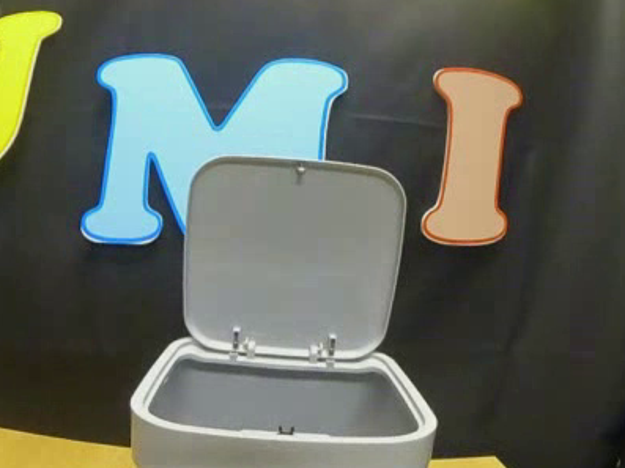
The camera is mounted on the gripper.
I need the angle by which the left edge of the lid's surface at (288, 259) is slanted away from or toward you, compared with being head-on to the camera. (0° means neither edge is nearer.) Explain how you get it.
Normal (right, down, forward): [0.05, 0.20, -0.98]
Result: 0°.
